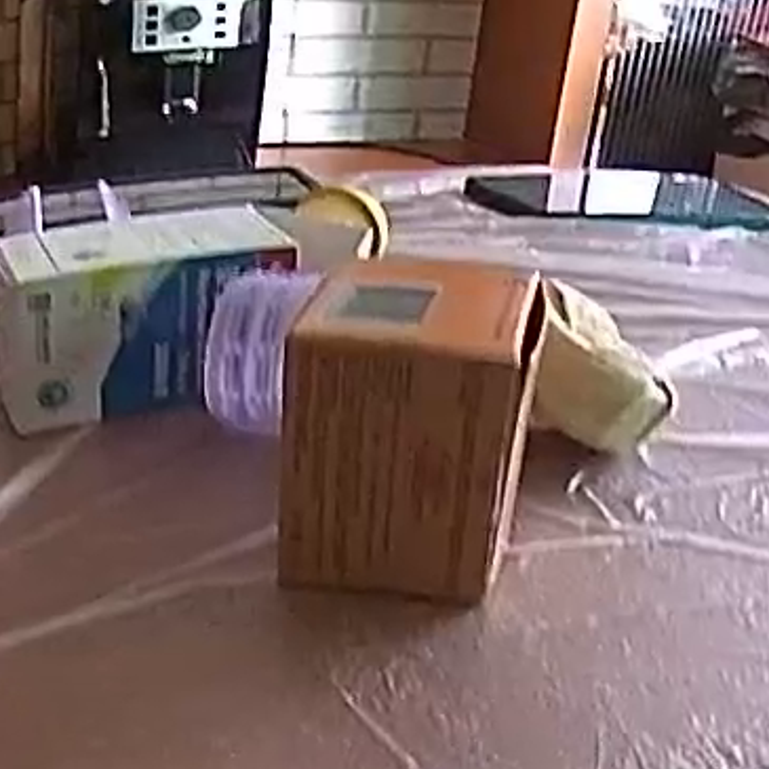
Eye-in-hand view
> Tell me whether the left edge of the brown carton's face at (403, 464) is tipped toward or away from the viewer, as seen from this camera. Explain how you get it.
Normal (right, down, forward): (-0.16, 0.36, -0.92)
Result: away
